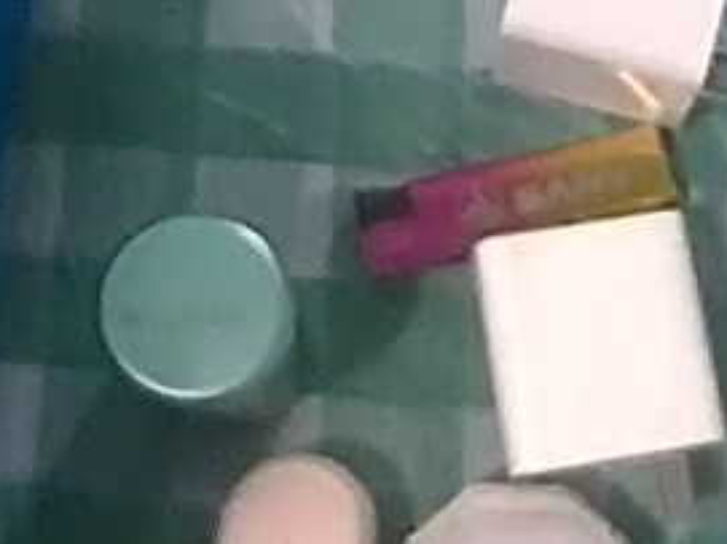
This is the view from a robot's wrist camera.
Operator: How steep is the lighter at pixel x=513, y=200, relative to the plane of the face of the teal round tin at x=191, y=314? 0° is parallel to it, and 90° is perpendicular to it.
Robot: 1 degree
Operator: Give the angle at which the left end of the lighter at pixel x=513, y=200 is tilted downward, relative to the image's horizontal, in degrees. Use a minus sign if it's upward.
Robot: 15
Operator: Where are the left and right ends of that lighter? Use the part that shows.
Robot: x=352, y=240 and x=673, y=156
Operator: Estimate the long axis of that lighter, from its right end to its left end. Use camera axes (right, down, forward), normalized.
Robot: x=-0.97, y=0.25, z=-0.05
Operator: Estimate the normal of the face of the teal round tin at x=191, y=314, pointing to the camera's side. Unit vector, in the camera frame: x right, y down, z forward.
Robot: x=-0.04, y=-0.24, z=-0.97
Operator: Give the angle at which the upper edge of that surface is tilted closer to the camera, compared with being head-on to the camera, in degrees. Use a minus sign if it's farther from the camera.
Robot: -13
